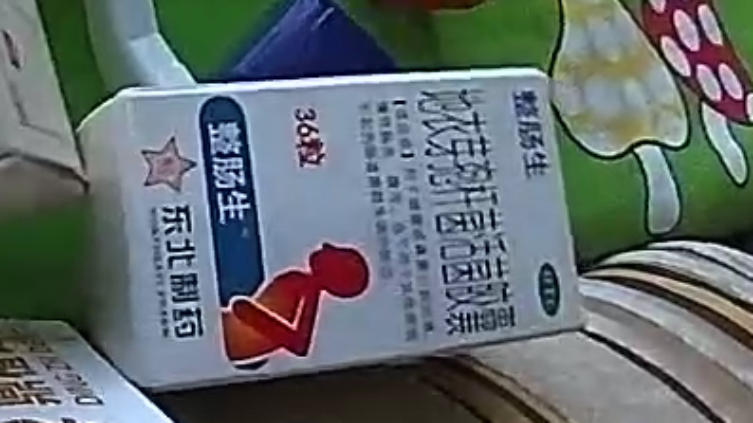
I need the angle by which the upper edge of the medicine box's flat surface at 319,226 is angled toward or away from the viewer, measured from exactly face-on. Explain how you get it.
Normal (right, down, forward): x=0.37, y=-0.17, z=-0.91
Result: away by 10°
